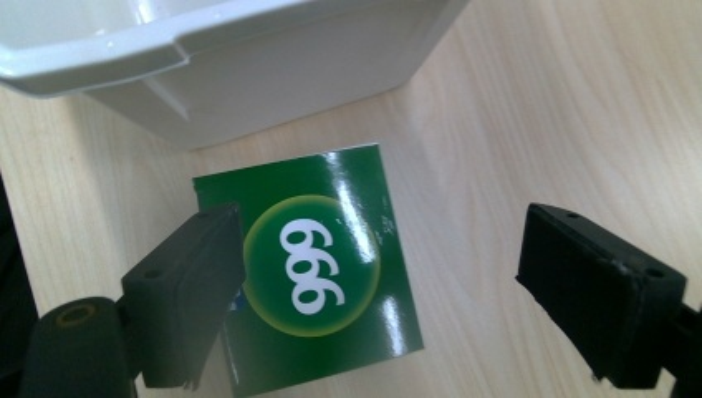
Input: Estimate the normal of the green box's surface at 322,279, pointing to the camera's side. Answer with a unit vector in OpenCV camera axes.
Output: x=0.12, y=-0.10, z=-0.99
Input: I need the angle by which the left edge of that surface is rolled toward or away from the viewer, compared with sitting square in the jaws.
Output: 6 deg toward.
